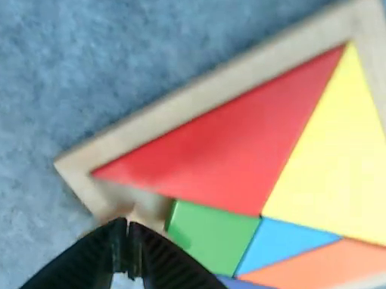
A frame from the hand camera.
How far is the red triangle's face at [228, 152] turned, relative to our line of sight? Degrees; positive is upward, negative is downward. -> -27
